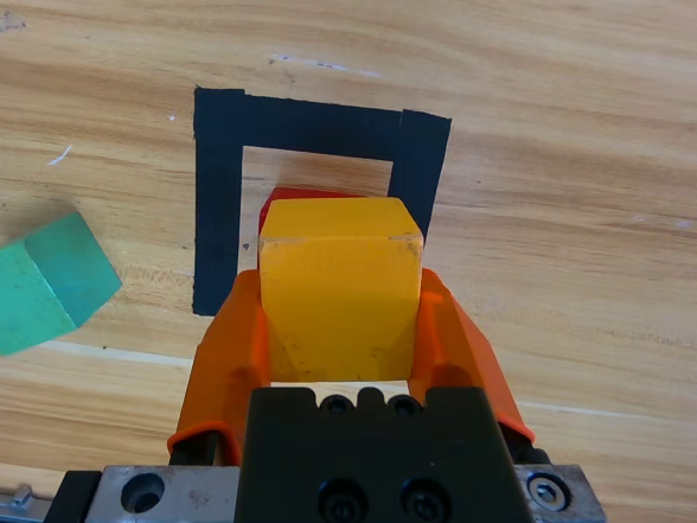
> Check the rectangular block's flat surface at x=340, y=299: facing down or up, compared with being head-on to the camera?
down
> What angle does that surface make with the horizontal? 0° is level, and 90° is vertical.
4°
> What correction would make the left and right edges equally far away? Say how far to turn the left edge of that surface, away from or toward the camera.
turn it away from the camera by 3°
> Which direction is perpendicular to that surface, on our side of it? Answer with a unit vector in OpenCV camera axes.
(0.06, 0.35, -0.93)
